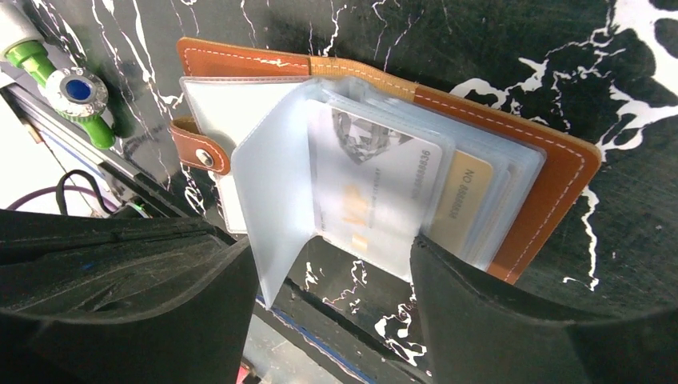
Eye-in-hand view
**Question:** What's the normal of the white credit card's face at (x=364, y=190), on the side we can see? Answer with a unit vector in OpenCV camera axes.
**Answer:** x=-0.49, y=0.63, z=-0.60

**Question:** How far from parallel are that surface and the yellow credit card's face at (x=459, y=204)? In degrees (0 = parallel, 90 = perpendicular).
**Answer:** 3°

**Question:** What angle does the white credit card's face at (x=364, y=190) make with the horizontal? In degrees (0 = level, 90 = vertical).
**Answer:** 6°

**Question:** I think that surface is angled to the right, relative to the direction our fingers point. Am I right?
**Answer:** no

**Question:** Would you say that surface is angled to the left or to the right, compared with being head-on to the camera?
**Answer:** to the left

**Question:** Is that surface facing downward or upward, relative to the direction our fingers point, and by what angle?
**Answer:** 3° upward

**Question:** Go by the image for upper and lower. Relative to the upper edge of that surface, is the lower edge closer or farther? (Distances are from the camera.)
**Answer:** farther

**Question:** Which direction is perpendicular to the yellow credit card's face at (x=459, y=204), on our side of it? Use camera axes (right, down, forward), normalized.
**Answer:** x=-0.53, y=0.59, z=-0.60

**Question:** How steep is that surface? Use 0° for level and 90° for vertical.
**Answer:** 2°

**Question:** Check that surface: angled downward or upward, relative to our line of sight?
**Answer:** downward

